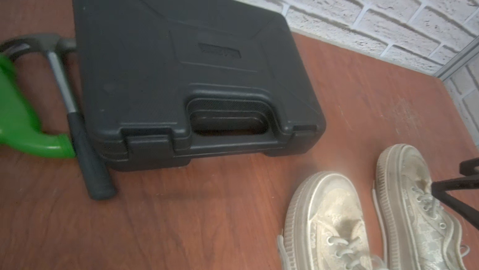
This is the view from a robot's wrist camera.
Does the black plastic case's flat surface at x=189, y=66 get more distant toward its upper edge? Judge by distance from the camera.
Yes.
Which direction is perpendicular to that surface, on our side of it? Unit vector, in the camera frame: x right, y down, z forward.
(0.23, -0.55, -0.80)
